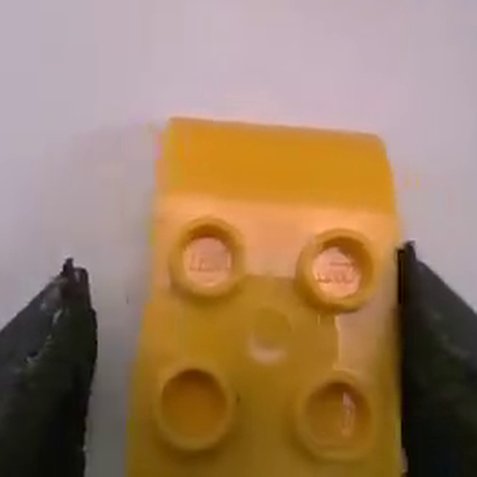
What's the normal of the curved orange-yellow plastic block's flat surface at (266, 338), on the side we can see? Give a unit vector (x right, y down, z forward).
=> x=0.00, y=-0.02, z=-1.00
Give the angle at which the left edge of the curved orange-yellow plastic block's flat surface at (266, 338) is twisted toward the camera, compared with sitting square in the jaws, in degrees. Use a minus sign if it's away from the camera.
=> -1
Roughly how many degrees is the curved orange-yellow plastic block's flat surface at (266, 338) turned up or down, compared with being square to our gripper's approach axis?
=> up by 42 degrees
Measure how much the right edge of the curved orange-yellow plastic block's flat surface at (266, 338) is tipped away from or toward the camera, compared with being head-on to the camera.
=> away by 2 degrees
